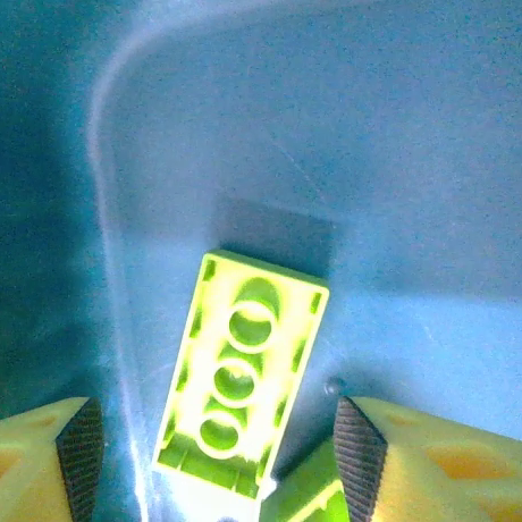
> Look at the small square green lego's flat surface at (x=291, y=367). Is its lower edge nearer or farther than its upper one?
farther
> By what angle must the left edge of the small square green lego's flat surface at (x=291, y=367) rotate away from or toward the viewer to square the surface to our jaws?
turn it toward the viewer by 13°
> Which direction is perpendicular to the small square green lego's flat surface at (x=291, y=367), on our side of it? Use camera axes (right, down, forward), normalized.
(-0.13, 0.22, -0.97)
